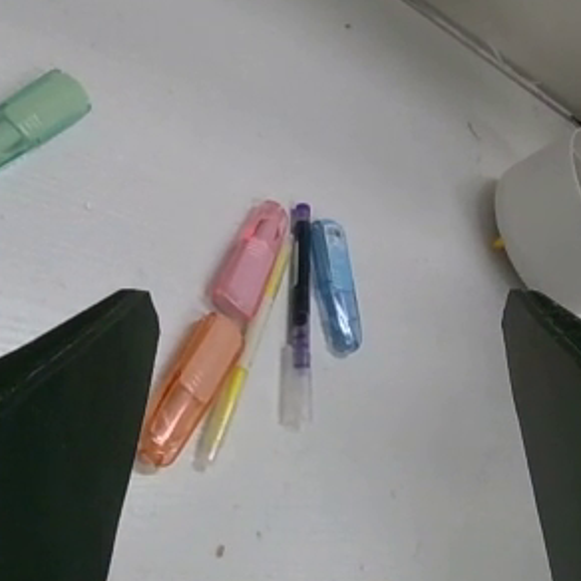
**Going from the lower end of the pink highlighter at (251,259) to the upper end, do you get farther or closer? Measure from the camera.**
farther

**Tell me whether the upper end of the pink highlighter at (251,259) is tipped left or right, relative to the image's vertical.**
right

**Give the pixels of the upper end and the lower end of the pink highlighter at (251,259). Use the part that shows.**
(276,203) and (227,316)

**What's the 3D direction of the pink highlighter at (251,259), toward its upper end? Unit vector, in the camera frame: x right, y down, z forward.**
(0.25, -0.69, 0.67)

